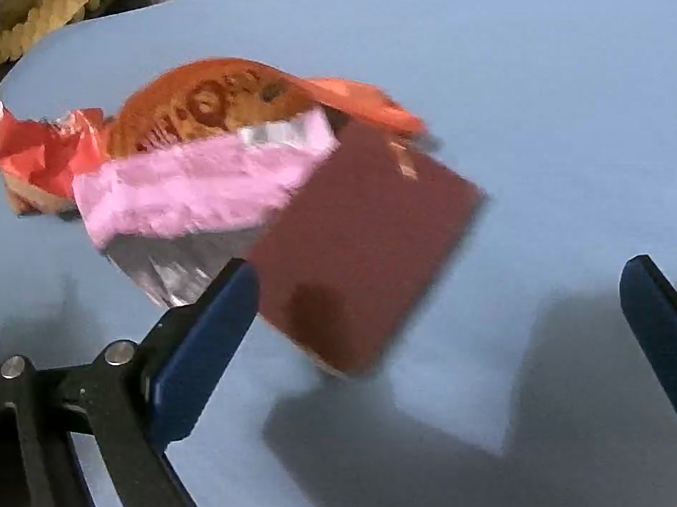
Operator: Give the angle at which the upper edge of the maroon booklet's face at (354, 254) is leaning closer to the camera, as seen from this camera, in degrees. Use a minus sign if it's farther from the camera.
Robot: -12
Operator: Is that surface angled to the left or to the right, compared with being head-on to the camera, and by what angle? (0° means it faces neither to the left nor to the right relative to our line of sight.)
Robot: 1° left
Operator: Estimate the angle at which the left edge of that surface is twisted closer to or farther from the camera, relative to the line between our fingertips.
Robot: 9° closer
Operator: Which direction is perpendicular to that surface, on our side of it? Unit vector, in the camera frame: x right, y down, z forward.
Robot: [-0.04, -0.21, -0.98]
